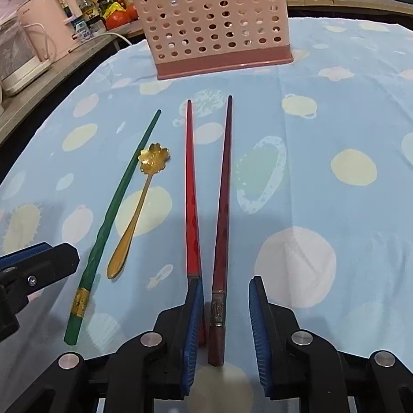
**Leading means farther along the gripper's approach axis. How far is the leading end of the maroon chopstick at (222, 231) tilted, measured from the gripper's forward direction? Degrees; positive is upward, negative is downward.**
39

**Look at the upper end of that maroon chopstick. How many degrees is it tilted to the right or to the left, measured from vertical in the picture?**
To the right by 3°.

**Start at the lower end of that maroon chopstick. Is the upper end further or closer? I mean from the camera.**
Further.

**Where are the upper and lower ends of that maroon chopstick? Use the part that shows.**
(230, 95) and (214, 366)

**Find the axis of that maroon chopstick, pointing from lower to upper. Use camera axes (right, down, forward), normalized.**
[0.09, -0.78, 0.62]

